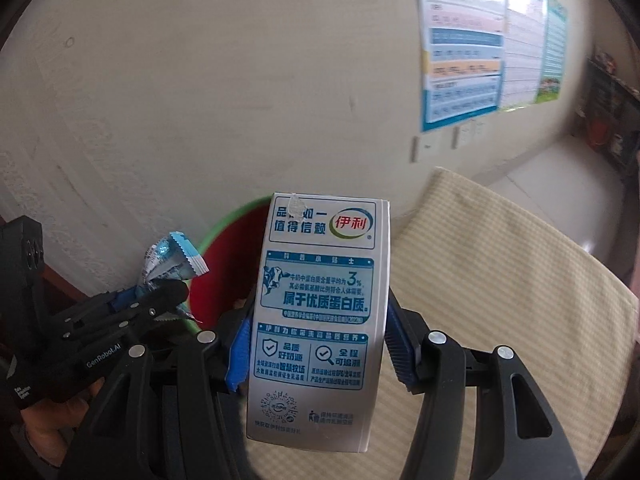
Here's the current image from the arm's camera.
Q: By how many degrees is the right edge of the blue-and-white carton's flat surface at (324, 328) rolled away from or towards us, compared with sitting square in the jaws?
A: towards by 5°
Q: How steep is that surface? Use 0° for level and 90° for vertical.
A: 22°
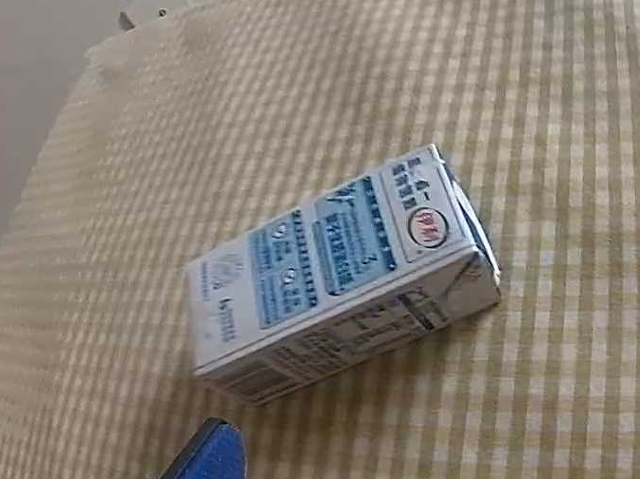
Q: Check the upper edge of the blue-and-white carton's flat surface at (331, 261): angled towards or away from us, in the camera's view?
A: away
